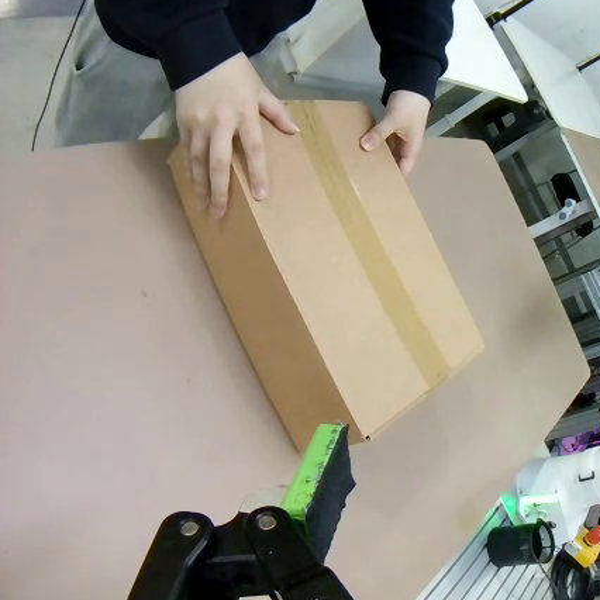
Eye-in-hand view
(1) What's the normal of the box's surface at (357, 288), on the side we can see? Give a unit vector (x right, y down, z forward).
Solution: [0.55, -0.36, -0.75]
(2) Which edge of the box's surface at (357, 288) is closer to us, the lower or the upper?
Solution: Lower.
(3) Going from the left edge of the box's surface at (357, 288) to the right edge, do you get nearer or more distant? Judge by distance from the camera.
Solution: More distant.
